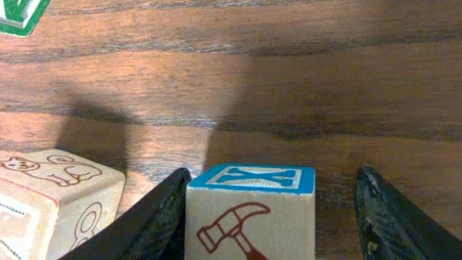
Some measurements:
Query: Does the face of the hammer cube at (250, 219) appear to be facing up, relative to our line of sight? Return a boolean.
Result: False
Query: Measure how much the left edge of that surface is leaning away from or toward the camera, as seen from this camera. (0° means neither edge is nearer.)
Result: Away by 7 degrees
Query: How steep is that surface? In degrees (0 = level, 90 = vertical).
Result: 6 degrees
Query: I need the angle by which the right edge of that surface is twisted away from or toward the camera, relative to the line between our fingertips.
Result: Toward by 3 degrees
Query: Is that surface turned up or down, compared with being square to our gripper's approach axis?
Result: Up
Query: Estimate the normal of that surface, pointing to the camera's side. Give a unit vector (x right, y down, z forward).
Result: x=-0.17, y=0.16, z=-0.97
